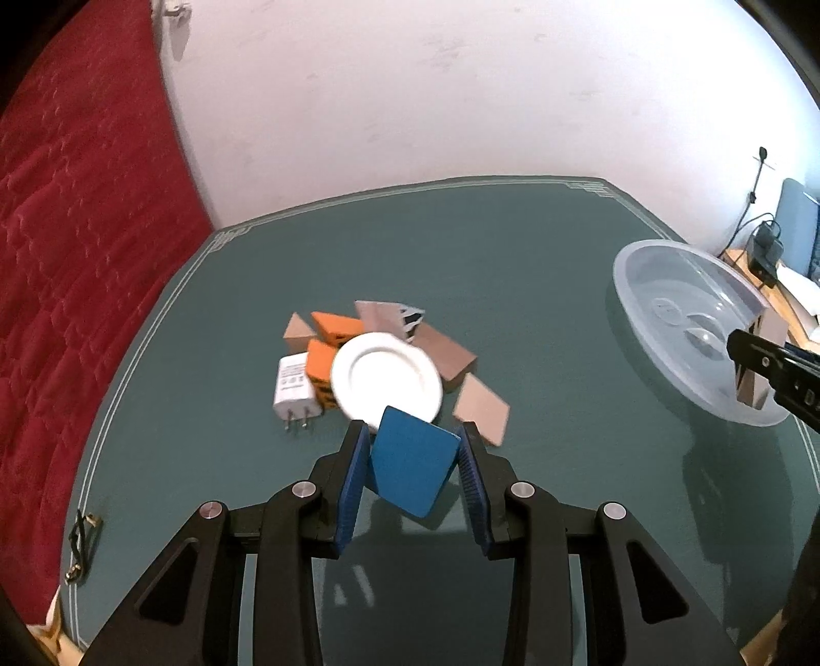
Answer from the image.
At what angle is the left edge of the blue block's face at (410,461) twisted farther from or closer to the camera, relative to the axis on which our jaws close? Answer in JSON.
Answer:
{"direction": "farther", "degrees": 17}
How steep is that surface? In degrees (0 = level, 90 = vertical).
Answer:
28 deg
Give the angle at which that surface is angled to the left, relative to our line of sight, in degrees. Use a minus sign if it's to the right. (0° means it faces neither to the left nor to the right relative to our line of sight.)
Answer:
16
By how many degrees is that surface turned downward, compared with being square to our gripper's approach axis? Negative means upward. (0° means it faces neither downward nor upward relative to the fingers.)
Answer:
-30
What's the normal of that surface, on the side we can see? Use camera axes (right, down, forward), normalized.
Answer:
[-0.28, -0.29, -0.92]
